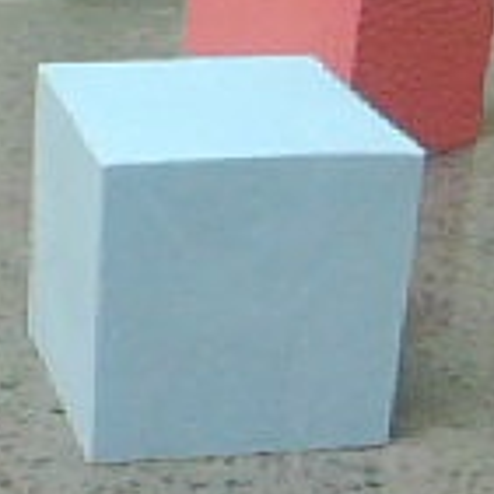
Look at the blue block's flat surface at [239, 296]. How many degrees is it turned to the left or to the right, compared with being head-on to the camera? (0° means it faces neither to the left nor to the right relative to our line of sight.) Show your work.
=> Normal (right, down, forward): [0.30, 0.34, -0.89]
Result: Right by 18 degrees.
